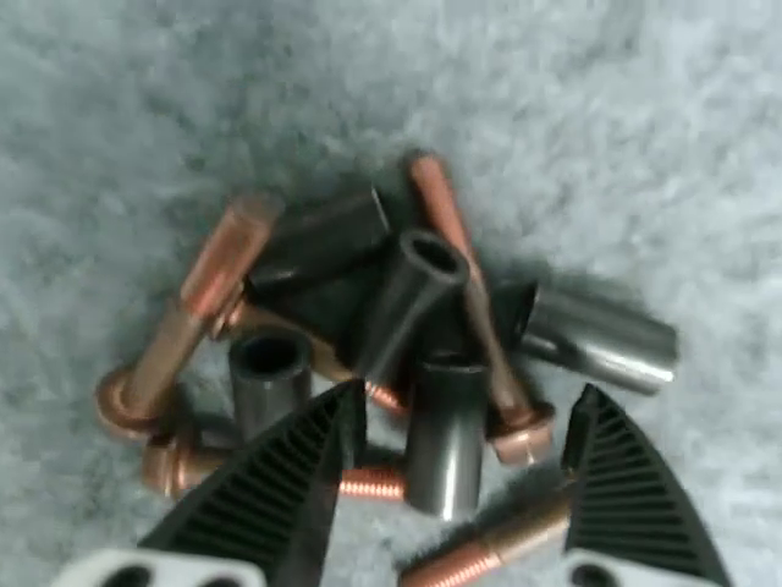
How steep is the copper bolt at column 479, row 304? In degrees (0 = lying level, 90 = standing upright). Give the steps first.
Ends: upper column 426, row 153; lower column 535, row 461
Axis, lower to upper (right, down, forward): [-0.35, -0.93, -0.13]
Up: [-0.09, 0.12, -0.99]
Result: 3 deg
